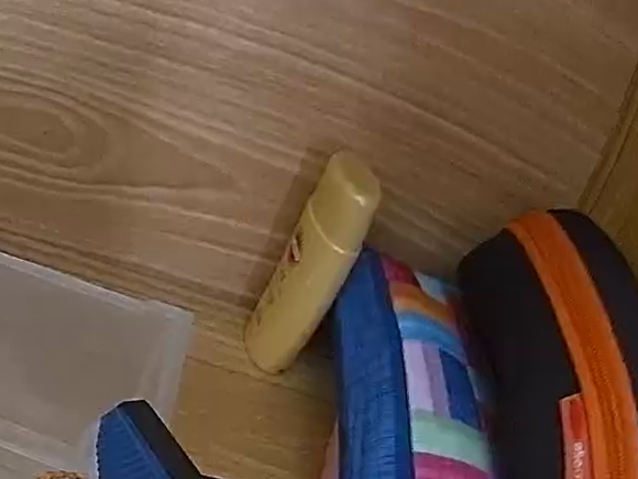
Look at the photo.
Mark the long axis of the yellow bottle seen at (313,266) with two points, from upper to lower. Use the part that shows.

(363,160) and (255,369)

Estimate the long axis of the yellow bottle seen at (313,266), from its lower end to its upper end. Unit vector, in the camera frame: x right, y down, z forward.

[0.42, -0.78, -0.46]

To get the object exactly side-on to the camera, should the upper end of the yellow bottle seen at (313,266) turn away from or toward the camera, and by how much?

Turn it away from the camera by 31 degrees

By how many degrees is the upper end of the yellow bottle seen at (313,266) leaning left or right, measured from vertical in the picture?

Right by 27 degrees

